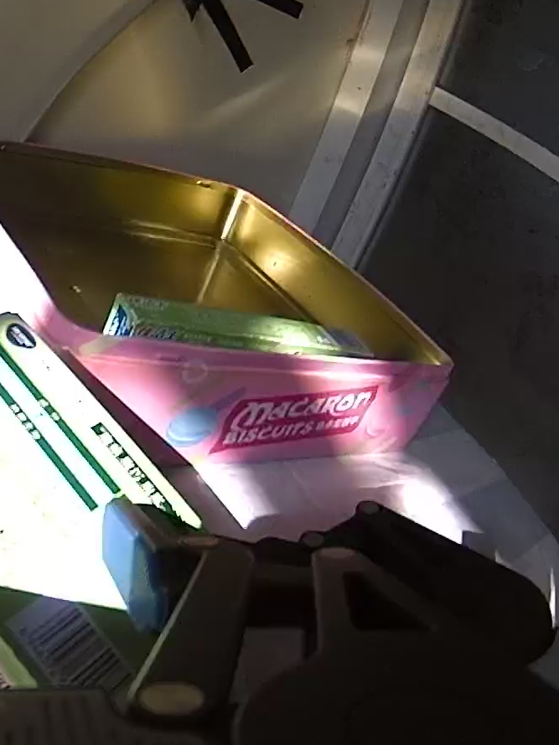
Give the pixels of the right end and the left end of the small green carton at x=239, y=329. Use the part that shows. x=371, y=349 and x=105, y=312
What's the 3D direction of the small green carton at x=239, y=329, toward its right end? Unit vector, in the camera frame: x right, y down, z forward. (0.75, 0.07, 0.66)
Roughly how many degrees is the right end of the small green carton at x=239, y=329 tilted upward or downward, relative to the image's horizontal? 8 degrees downward
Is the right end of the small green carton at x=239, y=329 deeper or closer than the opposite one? deeper
